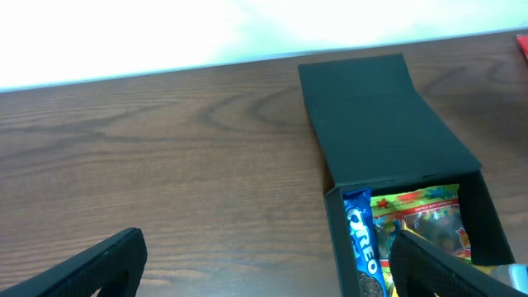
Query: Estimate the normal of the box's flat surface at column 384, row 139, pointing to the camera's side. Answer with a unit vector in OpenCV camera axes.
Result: (-0.06, -0.68, -0.73)
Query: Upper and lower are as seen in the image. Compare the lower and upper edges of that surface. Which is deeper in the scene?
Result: Upper
